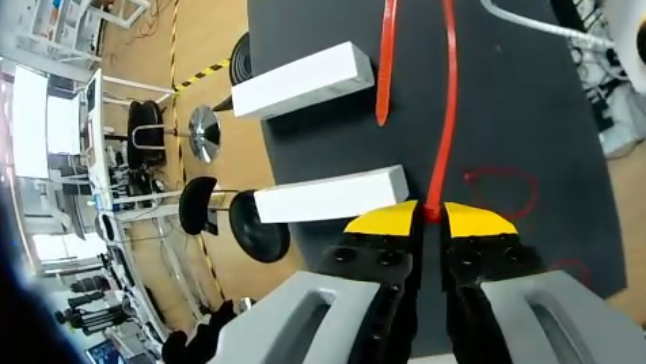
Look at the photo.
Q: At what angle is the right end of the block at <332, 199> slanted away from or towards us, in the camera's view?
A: 29 degrees towards us
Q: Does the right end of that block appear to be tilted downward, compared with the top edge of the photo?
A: no
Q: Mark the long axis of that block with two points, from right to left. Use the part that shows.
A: <407, 183> and <256, 208>
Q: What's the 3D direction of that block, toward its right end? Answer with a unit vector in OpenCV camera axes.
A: [0.86, -0.19, -0.47]
